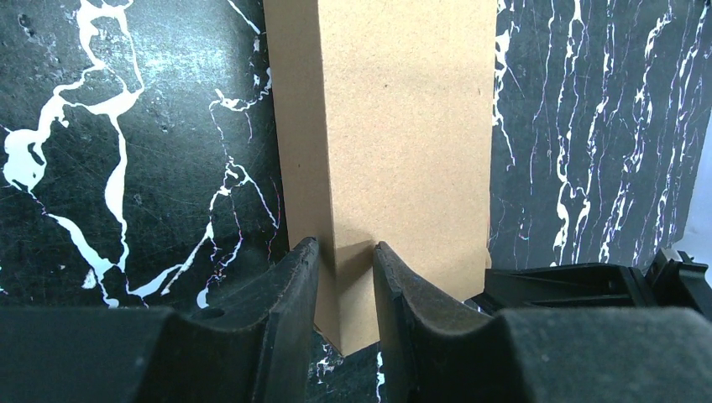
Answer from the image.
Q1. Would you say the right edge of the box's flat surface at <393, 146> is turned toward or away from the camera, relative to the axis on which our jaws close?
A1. away

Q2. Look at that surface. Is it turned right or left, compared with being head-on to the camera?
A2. right

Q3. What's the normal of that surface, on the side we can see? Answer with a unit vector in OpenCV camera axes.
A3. (0.54, 0.20, -0.82)

